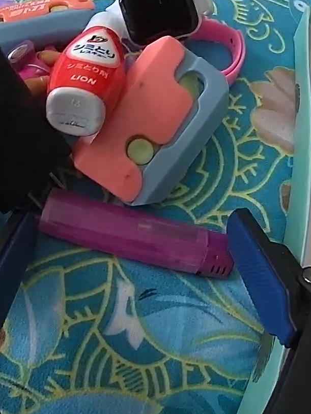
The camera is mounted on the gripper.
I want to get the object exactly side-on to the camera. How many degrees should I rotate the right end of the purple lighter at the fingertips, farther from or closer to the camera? Turn it 1° closer to the camera
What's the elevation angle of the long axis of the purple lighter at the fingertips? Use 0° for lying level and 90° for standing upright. 1°
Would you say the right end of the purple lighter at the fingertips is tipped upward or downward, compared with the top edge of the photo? Down
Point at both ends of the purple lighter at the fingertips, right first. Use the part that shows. 234,260 and 43,207
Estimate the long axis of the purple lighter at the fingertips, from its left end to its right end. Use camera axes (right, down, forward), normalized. x=0.96, y=0.27, z=0.05
